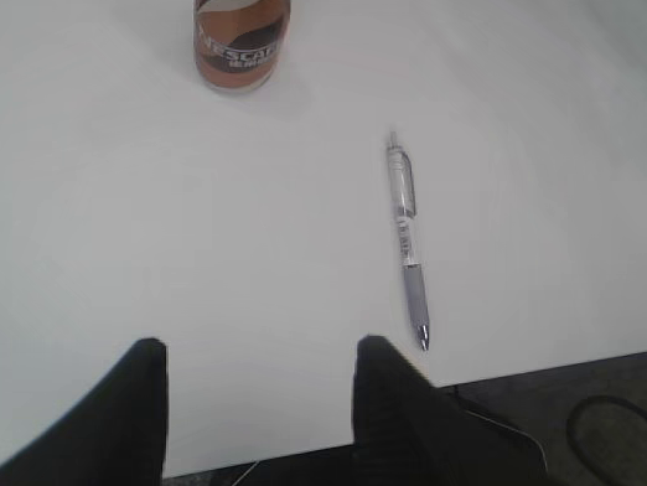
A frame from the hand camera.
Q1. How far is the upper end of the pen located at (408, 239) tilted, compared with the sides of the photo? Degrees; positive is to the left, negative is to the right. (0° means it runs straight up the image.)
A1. 7

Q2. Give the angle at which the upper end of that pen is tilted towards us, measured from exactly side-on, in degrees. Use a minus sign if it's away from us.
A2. -9

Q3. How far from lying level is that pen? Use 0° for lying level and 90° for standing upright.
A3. 0°

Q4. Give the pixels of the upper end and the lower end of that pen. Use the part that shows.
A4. (395, 131) and (423, 350)

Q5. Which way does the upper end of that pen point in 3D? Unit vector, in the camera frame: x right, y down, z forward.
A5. (-0.09, -0.98, 0.17)

